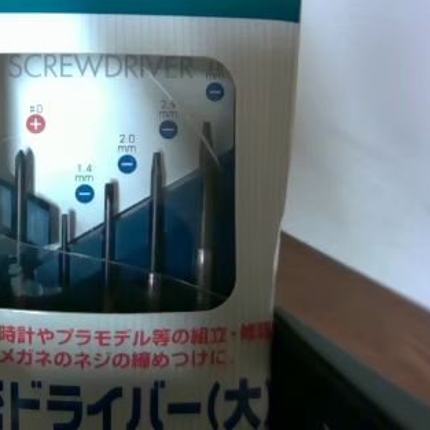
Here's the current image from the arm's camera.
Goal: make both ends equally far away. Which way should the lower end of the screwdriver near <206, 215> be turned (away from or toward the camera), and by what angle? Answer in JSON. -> {"turn": "none", "degrees": 0}
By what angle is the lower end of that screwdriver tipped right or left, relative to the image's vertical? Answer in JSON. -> {"direction": "left", "degrees": 2}
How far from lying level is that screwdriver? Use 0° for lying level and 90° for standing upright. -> 16°
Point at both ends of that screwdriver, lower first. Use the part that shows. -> <203, 309> and <209, 122>
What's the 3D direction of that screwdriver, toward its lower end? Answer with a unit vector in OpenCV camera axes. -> [-0.04, 1.00, 0.00]
